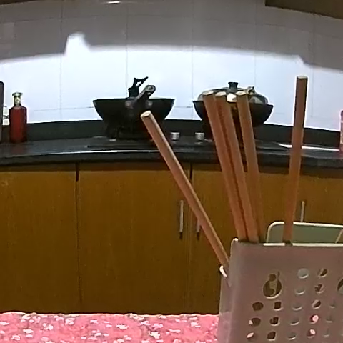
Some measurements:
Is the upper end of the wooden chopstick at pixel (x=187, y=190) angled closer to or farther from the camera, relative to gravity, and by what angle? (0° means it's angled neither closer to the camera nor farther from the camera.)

Closer to the camera by 25°.

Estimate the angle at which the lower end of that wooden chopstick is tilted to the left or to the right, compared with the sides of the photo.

To the right by 28°.

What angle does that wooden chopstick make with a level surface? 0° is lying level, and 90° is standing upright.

54°.

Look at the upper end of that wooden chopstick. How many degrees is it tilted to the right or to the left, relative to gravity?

To the left by 28°.

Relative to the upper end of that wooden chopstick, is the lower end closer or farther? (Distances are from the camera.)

Farther.

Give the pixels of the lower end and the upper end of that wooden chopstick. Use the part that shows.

(x=228, y=269) and (x=144, y=112)

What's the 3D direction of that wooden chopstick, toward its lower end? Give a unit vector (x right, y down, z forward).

(0.43, 0.79, 0.44)

